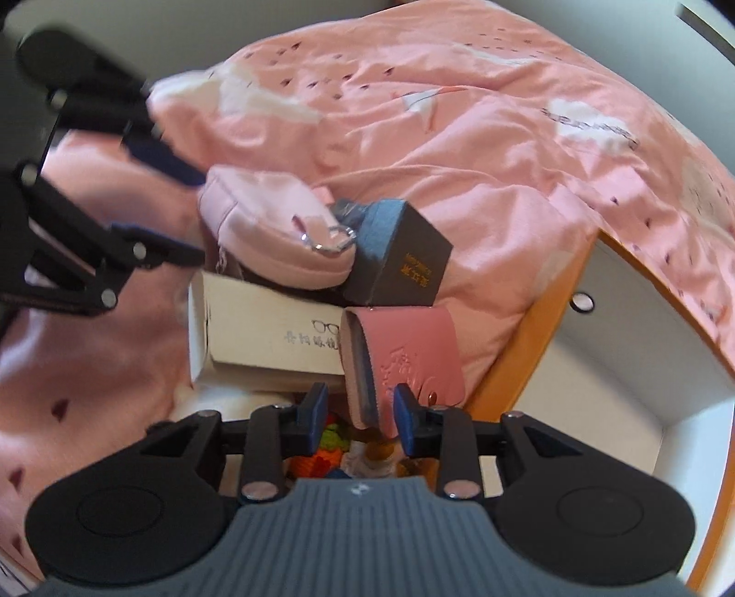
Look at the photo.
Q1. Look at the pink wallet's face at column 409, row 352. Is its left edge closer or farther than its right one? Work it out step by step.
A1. Normal (right, down, forward): x=0.68, y=-0.29, z=-0.67
Result: Closer.

